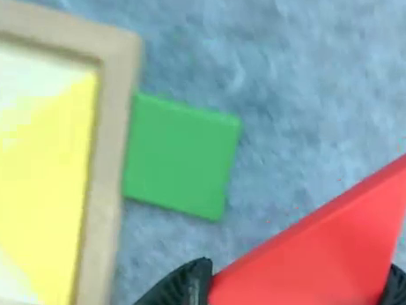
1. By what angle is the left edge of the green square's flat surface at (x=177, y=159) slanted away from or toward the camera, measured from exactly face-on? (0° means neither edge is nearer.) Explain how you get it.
Normal (right, down, forward): x=-0.21, y=0.20, z=-0.96
Result: Away by 16 deg.
